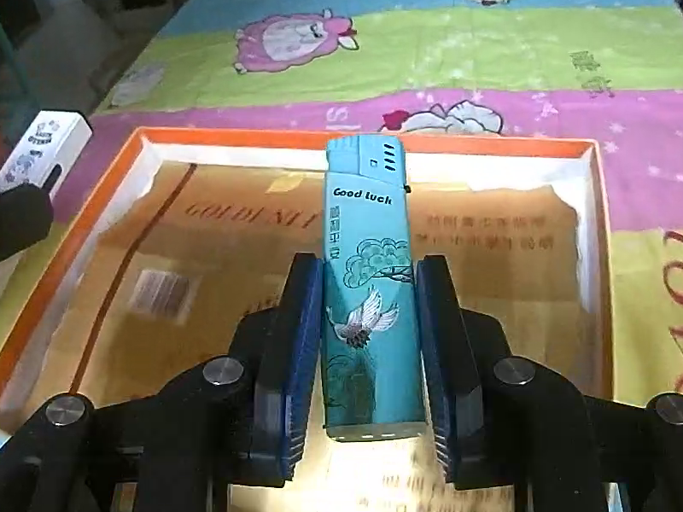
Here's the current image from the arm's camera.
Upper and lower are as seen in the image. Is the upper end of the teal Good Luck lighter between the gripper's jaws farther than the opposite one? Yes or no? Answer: Yes
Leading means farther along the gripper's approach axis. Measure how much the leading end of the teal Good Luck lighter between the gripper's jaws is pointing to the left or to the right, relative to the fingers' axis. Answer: 4° left
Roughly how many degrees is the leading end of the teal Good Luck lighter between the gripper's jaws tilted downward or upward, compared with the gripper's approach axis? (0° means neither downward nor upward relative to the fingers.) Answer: 36° up
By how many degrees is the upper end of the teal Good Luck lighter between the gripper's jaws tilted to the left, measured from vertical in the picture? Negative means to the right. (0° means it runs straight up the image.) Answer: 3
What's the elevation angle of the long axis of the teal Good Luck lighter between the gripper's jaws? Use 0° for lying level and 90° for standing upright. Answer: 10°
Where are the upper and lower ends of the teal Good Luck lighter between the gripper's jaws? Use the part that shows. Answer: x=360, y=135 and x=376, y=440
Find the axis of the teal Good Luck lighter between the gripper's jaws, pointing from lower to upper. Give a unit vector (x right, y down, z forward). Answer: x=-0.02, y=-0.90, z=0.44
